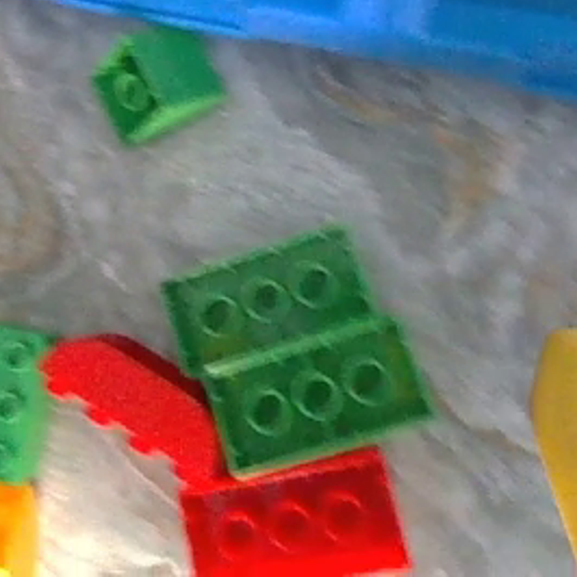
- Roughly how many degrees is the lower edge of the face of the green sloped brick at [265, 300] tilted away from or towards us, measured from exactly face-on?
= 1° towards us
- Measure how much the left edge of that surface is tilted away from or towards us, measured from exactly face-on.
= 4° away from us
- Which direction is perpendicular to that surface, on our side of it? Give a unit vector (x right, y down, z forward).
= x=-0.05, y=-0.03, z=-1.00
